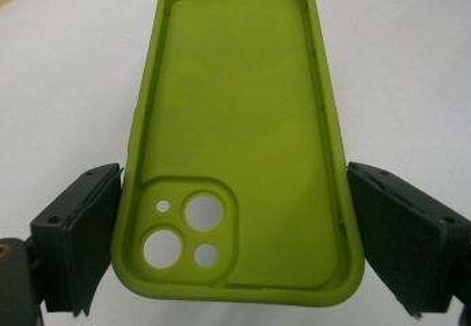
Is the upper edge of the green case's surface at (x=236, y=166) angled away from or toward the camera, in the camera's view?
away from the camera
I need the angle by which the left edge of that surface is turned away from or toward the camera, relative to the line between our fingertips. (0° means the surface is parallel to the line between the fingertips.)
away from the camera by 2 degrees
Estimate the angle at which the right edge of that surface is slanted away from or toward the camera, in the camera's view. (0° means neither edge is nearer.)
away from the camera by 5 degrees
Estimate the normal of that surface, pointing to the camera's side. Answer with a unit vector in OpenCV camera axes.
x=0.07, y=-0.46, z=-0.88
